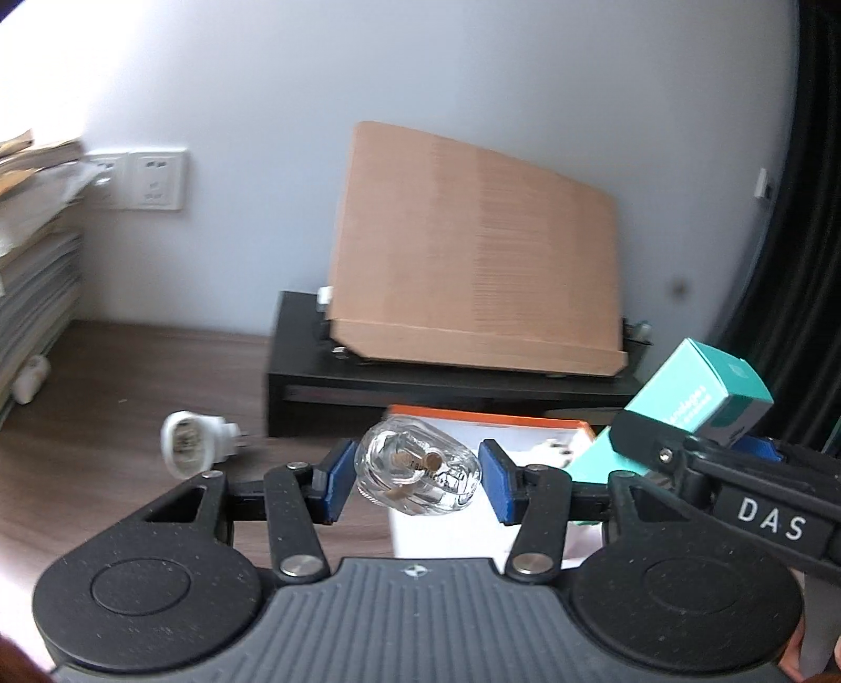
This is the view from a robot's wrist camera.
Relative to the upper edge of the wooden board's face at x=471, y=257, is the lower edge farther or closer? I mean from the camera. closer
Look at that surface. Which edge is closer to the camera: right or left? the left edge
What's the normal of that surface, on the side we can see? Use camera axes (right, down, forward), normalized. (0.31, -0.08, -0.95)
